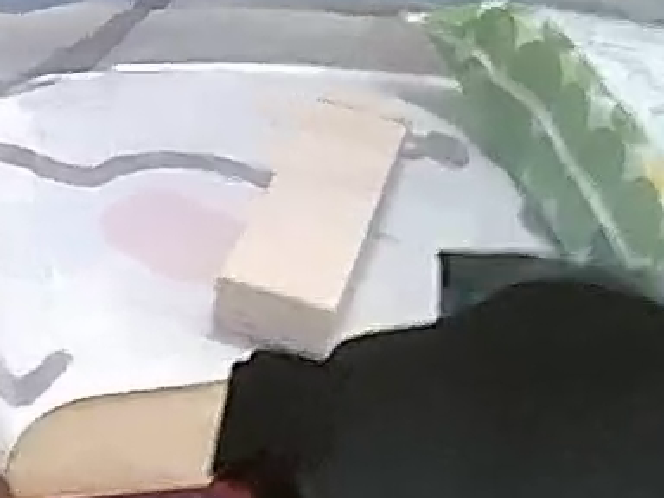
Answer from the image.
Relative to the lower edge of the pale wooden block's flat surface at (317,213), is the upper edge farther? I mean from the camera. Yes
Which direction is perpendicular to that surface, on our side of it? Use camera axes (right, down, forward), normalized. (0.17, -0.79, -0.59)
